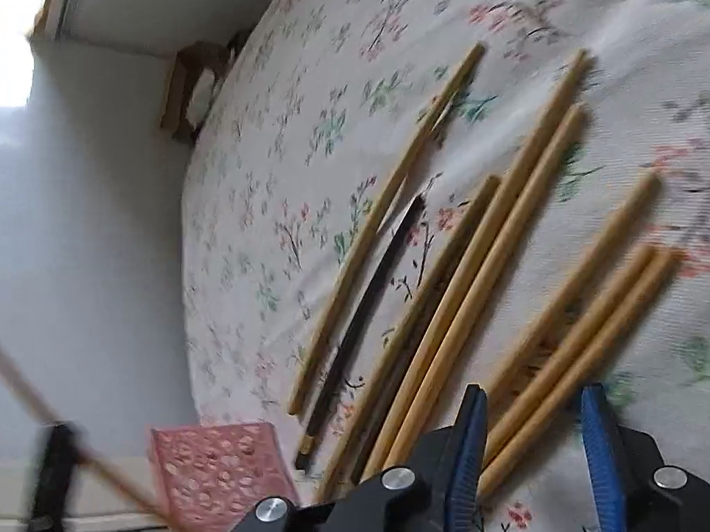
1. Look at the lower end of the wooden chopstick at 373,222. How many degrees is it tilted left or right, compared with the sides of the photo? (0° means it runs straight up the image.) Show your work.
Ends: lower 292,415; upper 481,43
Result: 27 deg left
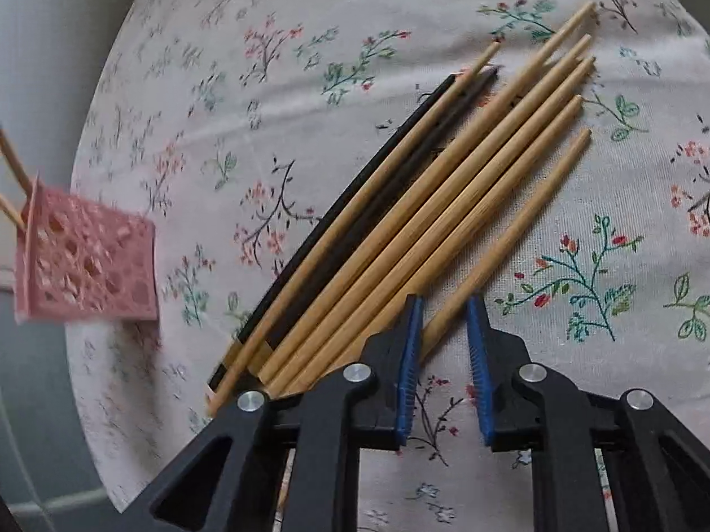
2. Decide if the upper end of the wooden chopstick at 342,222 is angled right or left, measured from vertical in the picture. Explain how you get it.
Ends: upper 499,45; lower 208,413
Result: right
